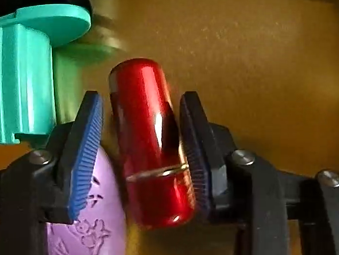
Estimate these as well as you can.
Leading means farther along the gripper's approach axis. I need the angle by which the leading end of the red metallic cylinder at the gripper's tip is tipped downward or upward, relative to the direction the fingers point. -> 50° upward
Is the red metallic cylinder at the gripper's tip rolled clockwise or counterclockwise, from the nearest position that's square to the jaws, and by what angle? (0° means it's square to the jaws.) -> 14° counterclockwise
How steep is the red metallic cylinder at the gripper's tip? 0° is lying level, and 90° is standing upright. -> 3°
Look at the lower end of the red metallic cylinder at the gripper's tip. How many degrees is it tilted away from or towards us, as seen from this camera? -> 1° towards us
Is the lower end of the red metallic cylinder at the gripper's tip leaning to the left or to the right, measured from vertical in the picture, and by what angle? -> 11° to the right
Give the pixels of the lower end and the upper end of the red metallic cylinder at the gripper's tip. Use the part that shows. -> 167,227 and 134,58
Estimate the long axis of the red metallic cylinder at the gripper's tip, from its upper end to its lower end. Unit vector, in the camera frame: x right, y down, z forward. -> [0.20, 0.98, -0.06]
